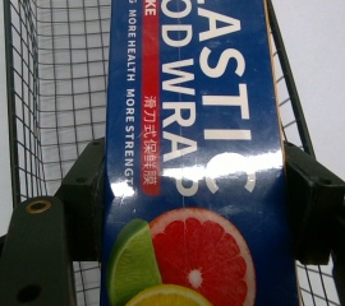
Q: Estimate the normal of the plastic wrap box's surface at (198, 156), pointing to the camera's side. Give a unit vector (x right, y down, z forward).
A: (0.07, -0.24, -0.97)
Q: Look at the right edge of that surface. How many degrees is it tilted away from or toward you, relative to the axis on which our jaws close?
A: away from me by 2 degrees
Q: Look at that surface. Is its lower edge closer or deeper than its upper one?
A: closer
